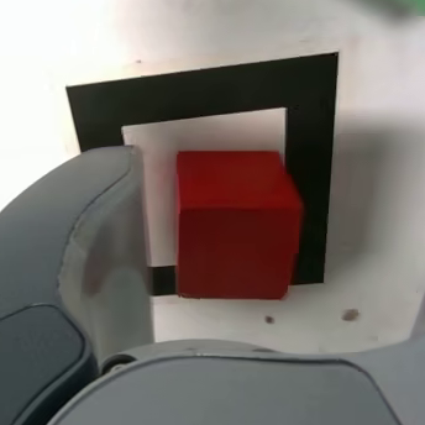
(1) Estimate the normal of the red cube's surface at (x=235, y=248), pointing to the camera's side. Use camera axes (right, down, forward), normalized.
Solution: x=0.07, y=0.54, z=-0.84
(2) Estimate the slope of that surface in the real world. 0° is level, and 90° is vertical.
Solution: 2°
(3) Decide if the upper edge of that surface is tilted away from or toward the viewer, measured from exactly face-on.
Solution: toward the viewer
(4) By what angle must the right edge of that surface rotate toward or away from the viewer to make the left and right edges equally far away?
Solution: turn it toward the viewer by 7°
